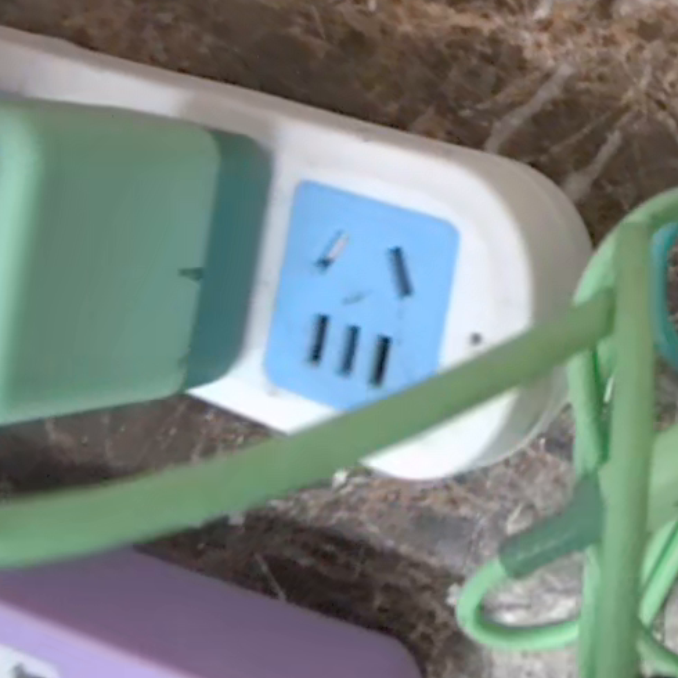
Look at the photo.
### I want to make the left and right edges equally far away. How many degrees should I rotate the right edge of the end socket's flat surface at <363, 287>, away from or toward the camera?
Turn it away from the camera by 35 degrees

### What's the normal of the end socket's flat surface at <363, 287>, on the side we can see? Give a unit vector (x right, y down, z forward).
(-0.59, 0.10, -0.80)

